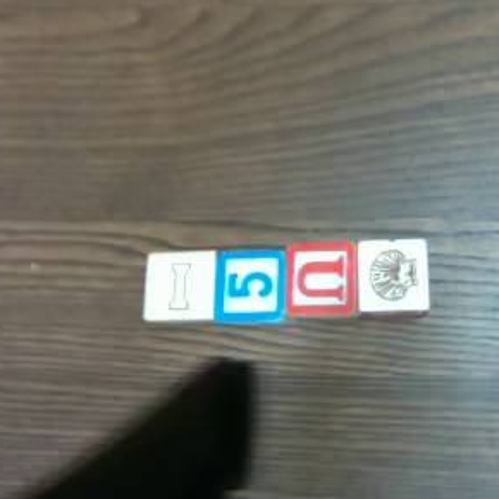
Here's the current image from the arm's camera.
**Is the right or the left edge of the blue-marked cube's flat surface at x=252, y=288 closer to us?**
The right edge

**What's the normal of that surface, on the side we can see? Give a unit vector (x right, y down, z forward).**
x=-0.29, y=-0.16, z=-0.94

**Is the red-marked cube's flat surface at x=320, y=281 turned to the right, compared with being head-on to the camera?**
No

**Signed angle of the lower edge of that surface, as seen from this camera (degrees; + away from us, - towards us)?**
-7

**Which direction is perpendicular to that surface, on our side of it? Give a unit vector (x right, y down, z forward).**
x=-0.29, y=-0.17, z=-0.94

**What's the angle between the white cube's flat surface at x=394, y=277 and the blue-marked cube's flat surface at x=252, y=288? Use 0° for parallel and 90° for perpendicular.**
1°

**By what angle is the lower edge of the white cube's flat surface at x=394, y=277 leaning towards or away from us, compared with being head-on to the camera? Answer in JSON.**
{"direction": "towards", "degrees": 5}

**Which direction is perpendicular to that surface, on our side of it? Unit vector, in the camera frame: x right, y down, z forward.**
x=-0.29, y=-0.14, z=-0.95

